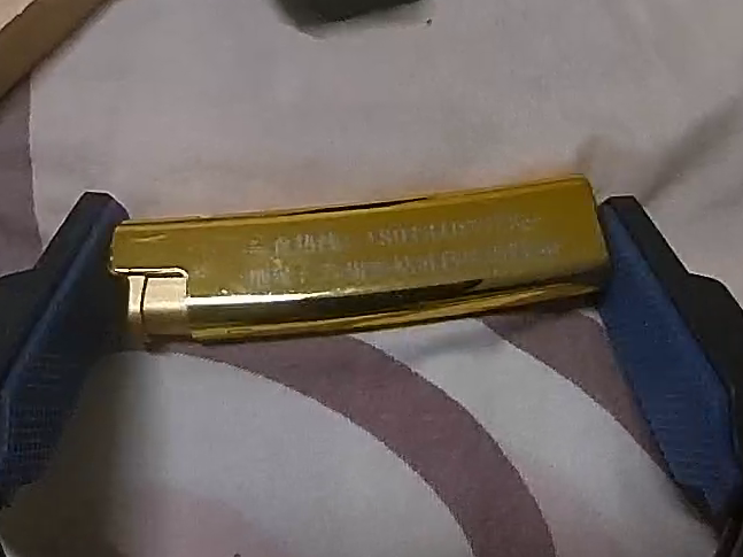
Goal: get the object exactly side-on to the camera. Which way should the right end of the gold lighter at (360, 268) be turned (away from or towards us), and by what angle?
Turn it towards us by 1 degree.

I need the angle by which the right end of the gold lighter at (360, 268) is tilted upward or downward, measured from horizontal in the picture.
Up by 7 degrees.

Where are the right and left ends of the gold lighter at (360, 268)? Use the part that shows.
(606, 227) and (112, 289)

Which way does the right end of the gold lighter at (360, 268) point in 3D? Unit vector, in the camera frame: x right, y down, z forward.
x=0.99, y=-0.13, z=0.02

